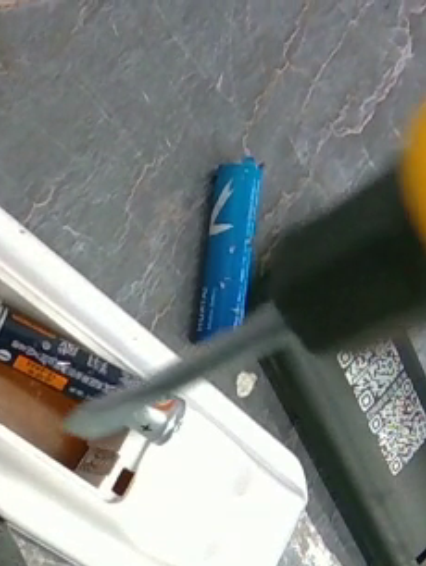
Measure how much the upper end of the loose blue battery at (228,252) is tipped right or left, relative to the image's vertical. 7 deg right.
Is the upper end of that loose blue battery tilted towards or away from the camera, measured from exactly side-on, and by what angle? 13 deg away from the camera.
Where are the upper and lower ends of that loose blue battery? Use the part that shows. (240,156) and (217,343)
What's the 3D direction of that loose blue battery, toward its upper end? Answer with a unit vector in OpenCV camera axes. x=0.09, y=-0.98, z=0.19
